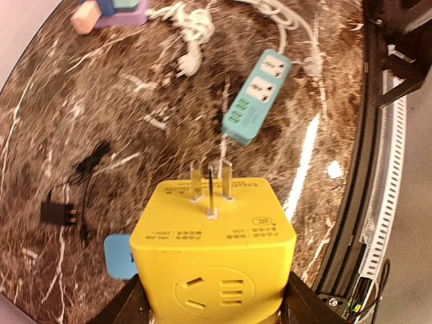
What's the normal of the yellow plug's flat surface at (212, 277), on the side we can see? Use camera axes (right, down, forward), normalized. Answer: [0.02, 0.25, -0.97]
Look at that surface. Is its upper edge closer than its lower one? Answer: Yes
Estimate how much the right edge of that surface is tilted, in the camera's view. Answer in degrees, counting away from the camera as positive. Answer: 0
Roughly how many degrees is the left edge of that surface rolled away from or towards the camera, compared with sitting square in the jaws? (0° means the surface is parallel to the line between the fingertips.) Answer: 0°
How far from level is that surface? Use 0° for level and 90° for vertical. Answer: 25°
